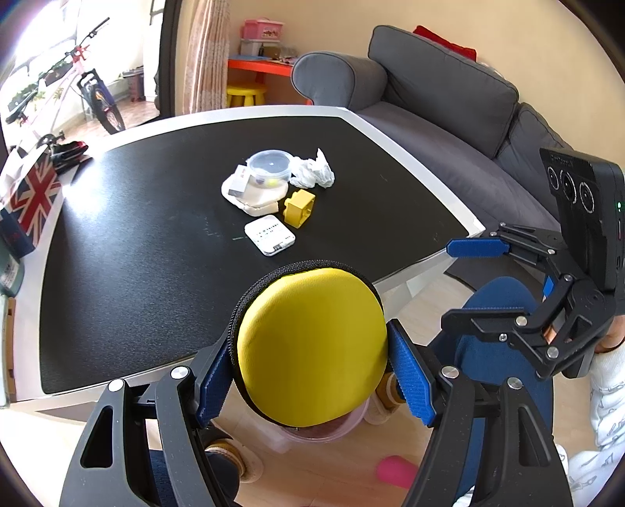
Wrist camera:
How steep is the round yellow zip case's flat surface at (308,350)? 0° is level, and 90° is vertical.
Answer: 34 degrees.
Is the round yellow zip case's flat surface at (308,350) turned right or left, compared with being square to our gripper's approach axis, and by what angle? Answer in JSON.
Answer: {"direction": "right", "degrees": 22}
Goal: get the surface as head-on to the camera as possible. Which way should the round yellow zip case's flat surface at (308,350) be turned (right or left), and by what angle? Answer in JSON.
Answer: {"turn": "left", "degrees": 22}
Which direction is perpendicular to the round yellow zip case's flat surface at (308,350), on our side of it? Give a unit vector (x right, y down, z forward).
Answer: (0.37, -0.08, -0.93)
